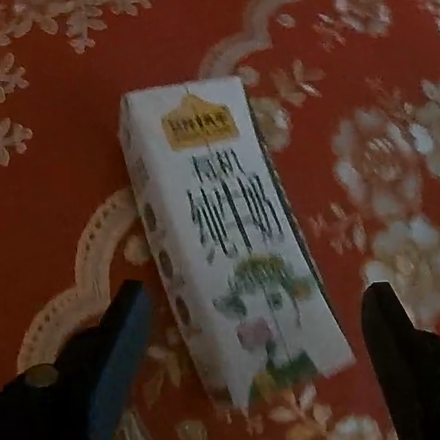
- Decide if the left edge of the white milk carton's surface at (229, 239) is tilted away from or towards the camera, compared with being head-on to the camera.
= Towards.
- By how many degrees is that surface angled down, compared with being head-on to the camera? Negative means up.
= -15
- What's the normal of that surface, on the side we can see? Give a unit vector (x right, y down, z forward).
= (0.24, -0.30, -0.92)
